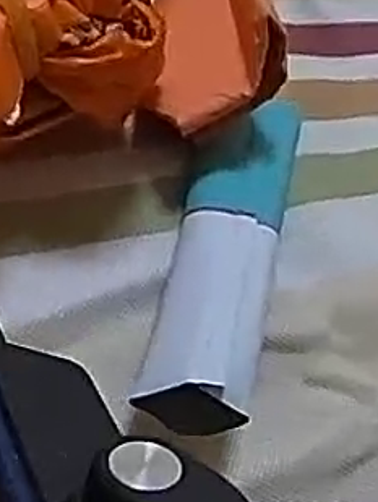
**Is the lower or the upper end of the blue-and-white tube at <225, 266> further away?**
upper

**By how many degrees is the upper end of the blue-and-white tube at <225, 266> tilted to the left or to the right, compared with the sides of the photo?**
12 deg right

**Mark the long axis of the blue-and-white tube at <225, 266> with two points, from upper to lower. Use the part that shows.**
<255, 95> and <184, 434>

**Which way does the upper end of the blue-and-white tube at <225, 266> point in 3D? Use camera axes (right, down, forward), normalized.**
x=0.15, y=-0.63, z=0.76

